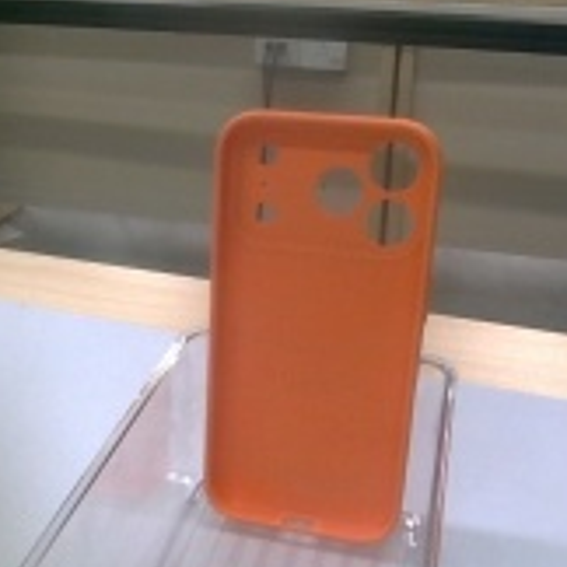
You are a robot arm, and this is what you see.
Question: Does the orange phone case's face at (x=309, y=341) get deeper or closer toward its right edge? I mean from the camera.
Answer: Closer

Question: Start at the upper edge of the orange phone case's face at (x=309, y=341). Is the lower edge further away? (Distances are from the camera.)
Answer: Yep

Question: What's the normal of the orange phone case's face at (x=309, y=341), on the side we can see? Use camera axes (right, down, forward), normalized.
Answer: [-0.19, 0.23, -0.95]

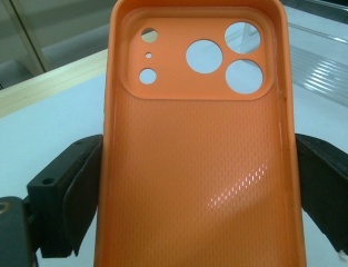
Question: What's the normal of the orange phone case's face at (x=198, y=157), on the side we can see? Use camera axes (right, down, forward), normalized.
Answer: [-0.02, -0.19, -0.98]

